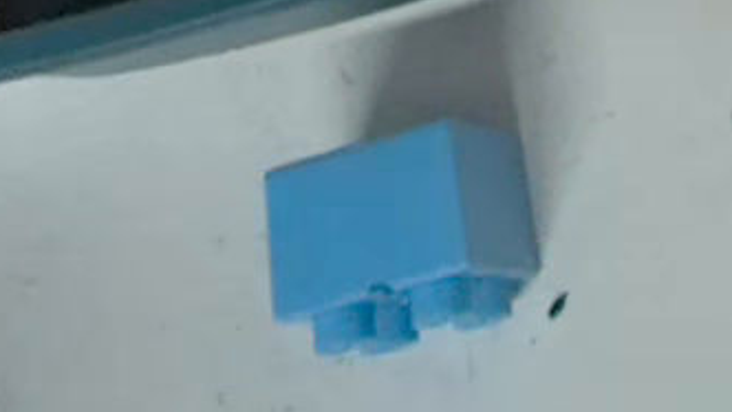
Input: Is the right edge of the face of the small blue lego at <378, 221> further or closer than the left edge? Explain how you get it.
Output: Normal (right, down, forward): x=-0.44, y=-0.06, z=-0.90
Result: closer
